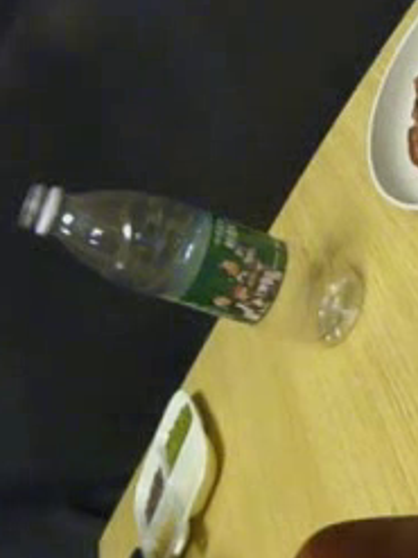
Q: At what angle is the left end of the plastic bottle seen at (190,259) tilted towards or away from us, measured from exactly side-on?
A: 8 degrees towards us
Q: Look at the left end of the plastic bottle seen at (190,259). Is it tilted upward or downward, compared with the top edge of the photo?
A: Upward
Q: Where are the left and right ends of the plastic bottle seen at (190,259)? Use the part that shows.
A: (23,204) and (357,316)
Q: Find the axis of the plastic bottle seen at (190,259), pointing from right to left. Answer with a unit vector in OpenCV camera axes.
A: [-0.92, -0.35, -0.16]
